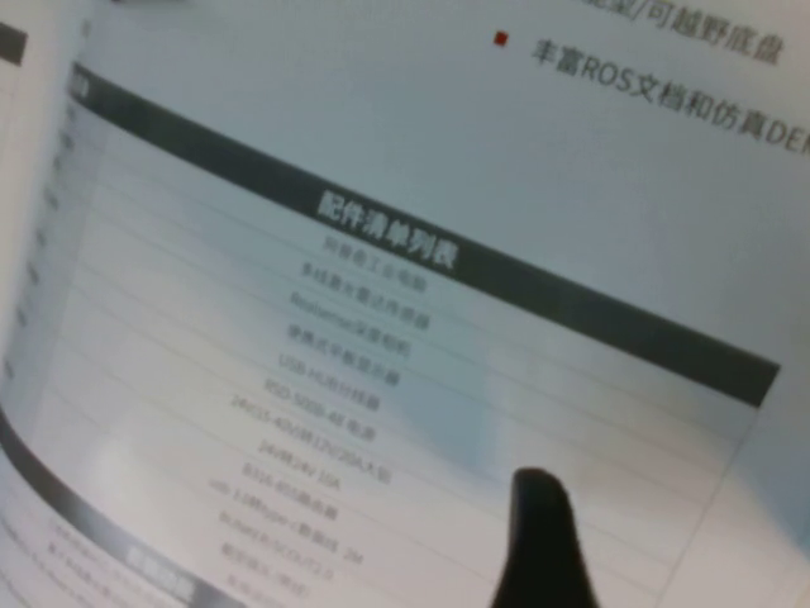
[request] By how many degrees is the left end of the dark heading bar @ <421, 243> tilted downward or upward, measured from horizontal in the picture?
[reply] Upward by 23°
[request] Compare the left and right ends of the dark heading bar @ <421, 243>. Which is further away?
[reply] The left end
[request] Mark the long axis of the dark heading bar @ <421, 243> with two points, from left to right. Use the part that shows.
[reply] <67, 94> and <769, 388>
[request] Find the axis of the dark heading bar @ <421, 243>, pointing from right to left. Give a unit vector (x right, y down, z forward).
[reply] [-0.88, -0.39, 0.27]
